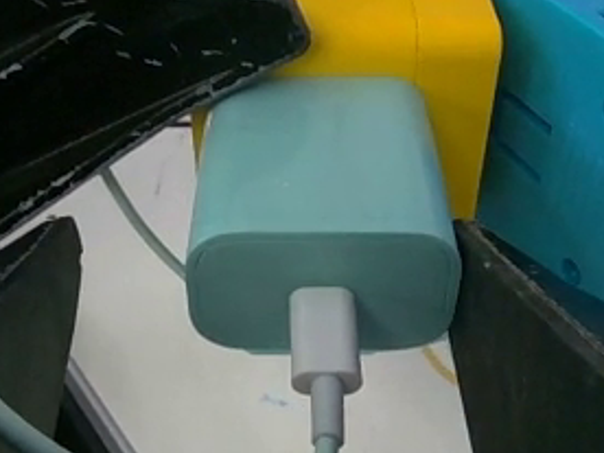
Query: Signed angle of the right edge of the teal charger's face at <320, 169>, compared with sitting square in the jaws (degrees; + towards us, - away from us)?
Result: 2
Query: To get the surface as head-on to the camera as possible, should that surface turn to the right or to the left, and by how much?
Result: 0 degrees
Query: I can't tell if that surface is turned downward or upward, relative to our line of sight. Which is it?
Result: up
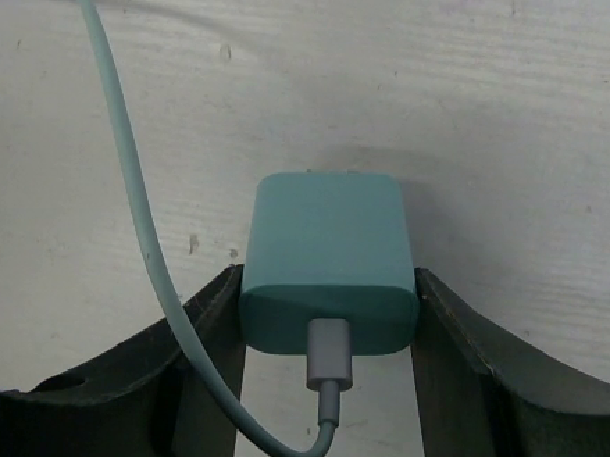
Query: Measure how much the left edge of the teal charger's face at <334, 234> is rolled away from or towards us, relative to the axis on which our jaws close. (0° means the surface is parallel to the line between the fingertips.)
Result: 0 degrees
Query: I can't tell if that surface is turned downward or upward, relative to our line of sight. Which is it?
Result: up
